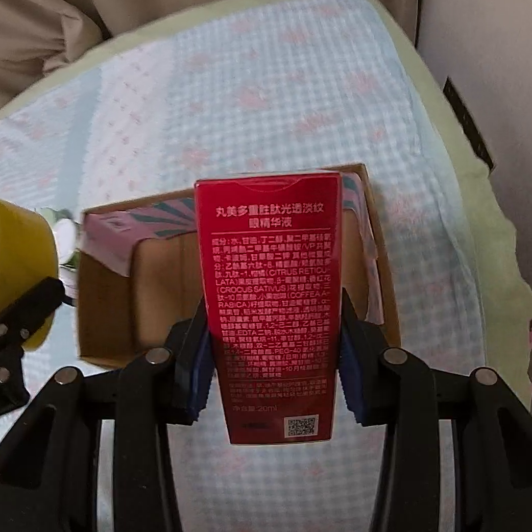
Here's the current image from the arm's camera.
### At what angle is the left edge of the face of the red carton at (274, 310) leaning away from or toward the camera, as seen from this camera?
0°

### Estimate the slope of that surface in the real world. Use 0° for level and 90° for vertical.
28°

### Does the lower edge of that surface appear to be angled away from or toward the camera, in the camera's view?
Away from the camera

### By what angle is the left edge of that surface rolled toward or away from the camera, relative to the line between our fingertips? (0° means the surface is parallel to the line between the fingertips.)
1° away from the camera

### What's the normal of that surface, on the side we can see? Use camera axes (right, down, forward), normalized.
[-0.03, 0.26, -0.96]

